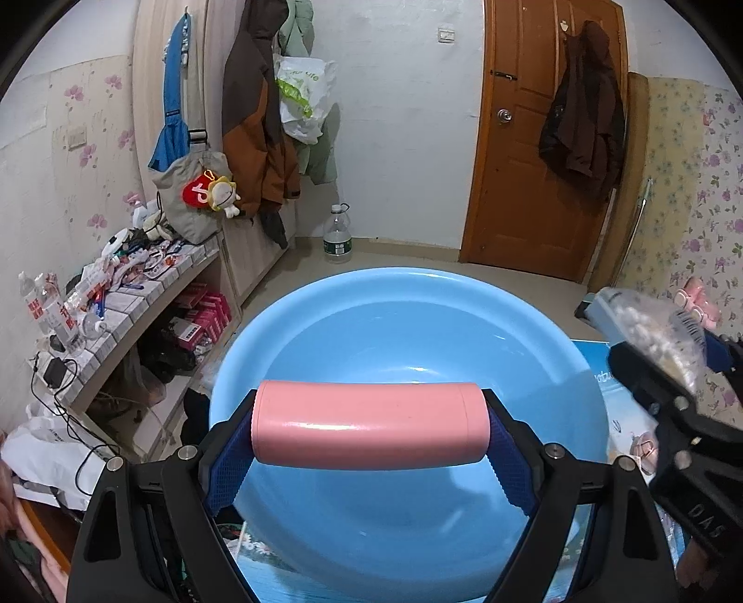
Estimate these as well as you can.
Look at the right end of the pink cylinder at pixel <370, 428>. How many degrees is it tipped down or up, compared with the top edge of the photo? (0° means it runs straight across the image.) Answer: 0 degrees
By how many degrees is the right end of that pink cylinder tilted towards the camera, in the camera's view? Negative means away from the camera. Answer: -5
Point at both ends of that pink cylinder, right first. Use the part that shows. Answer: <489, 422> and <251, 421>
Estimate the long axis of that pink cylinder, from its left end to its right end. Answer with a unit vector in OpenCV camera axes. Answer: [1.00, 0.04, 0.07]
